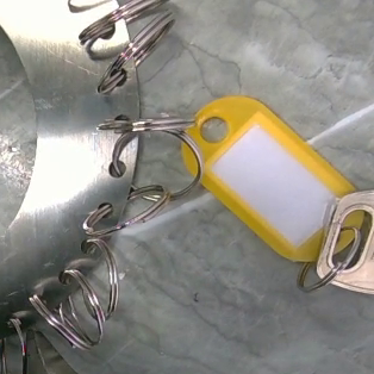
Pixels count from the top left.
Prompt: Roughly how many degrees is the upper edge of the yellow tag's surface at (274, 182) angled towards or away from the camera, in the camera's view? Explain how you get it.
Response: Normal (right, down, forward): [0.04, 0.13, -0.99]
Result: towards by 8°

